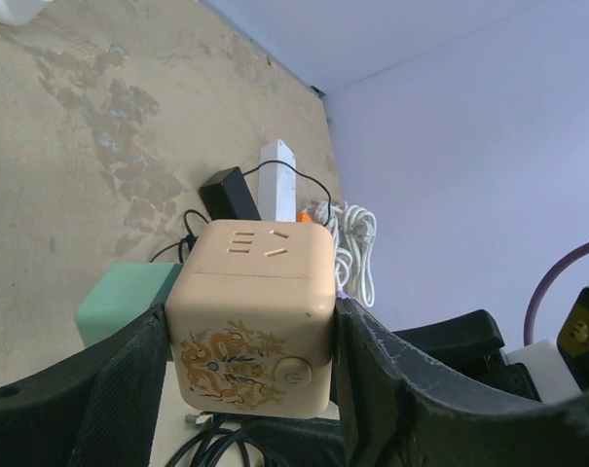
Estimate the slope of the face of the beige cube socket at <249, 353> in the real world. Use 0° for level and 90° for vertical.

76°

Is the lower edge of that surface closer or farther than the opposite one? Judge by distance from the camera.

Farther

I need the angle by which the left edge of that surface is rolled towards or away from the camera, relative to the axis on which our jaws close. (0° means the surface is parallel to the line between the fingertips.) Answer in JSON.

{"direction": "away", "degrees": 5}

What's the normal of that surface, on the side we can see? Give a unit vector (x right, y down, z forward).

(-0.05, 0.44, -0.90)

